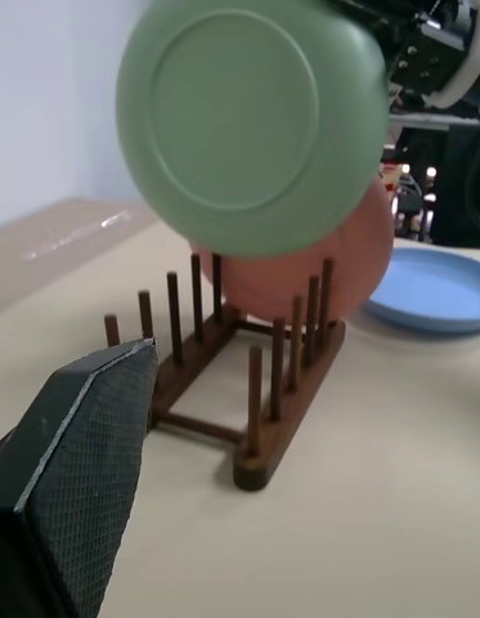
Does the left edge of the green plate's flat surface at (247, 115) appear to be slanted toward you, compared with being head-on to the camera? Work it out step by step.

Normal (right, down, forward): [-0.29, 0.39, -0.88]
Result: No

